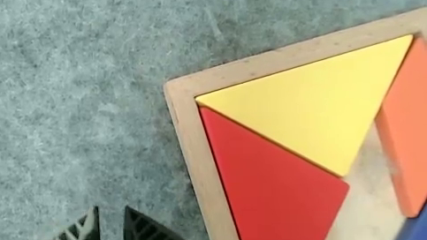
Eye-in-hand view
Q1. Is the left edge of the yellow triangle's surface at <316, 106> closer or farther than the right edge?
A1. Closer.

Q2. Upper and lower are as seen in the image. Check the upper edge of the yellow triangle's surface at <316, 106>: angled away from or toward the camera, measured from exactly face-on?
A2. Away.

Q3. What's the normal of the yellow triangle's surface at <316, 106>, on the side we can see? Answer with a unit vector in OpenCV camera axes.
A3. x=0.18, y=-0.25, z=-0.95

